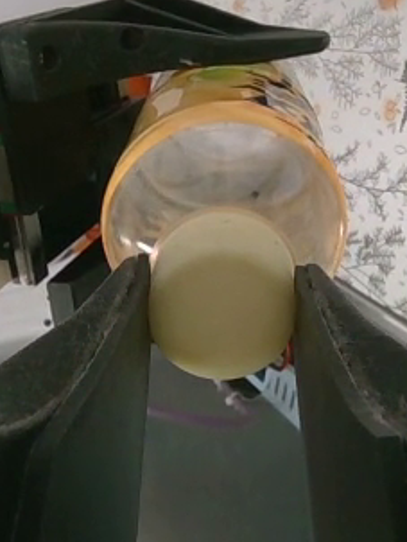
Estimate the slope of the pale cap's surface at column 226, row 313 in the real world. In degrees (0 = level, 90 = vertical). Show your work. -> Normal (right, down, forward): x=-0.01, y=0.32, z=-0.95
Up: x=-0.85, y=0.05, z=-0.53
Result: 58°
